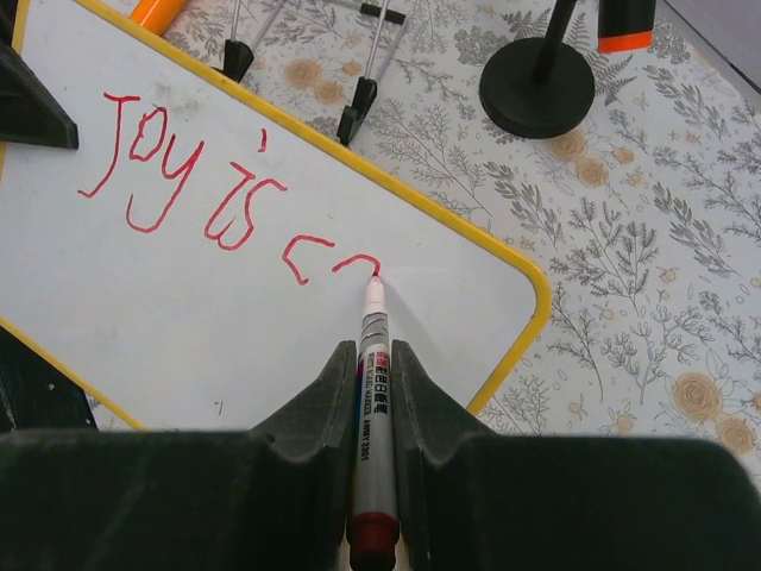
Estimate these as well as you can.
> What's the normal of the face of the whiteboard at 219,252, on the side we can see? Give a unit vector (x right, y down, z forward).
[-0.32, 0.22, -0.92]
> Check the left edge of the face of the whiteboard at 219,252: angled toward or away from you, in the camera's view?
Away
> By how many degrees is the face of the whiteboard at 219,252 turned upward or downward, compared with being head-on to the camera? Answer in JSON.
{"direction": "down", "degrees": 11}
